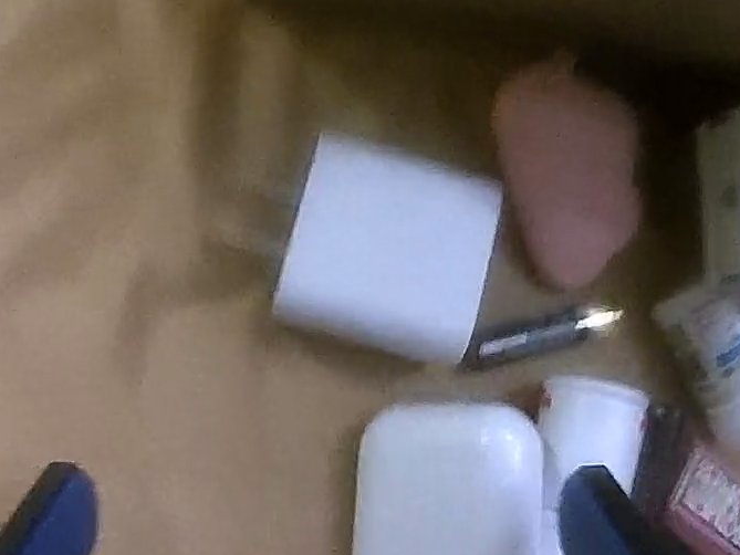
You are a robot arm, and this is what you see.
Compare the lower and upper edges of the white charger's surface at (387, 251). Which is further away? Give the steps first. Normal (right, down, forward): (0.15, -0.10, -0.98)
Result: upper
